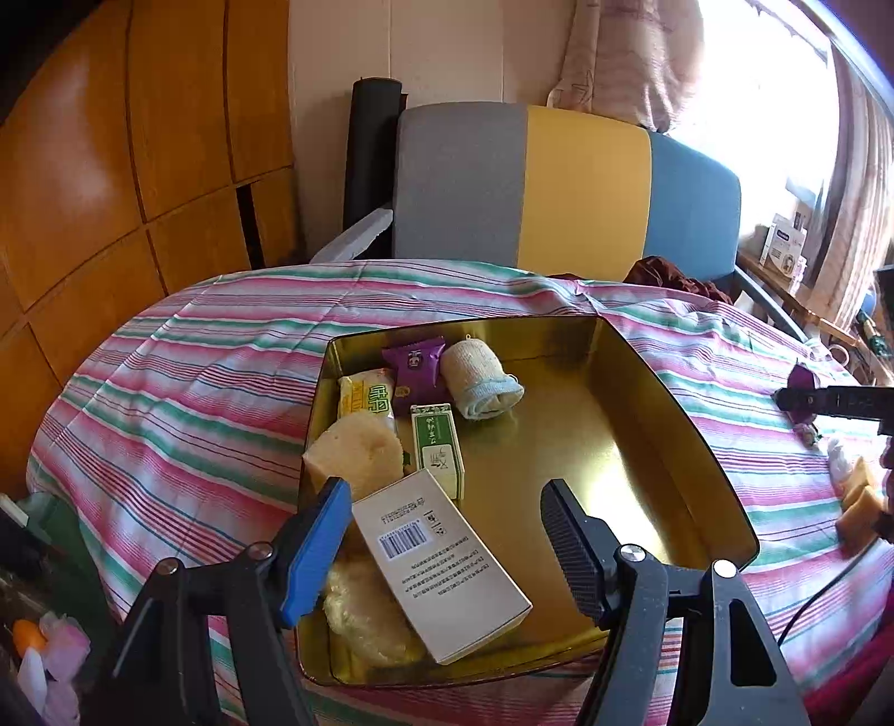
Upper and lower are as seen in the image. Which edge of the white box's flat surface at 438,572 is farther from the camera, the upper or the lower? upper
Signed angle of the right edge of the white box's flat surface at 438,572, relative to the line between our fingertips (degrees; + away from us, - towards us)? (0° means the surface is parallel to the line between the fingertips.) -4
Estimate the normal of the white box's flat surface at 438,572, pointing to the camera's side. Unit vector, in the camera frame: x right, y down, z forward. x=-0.05, y=-0.79, z=-0.61
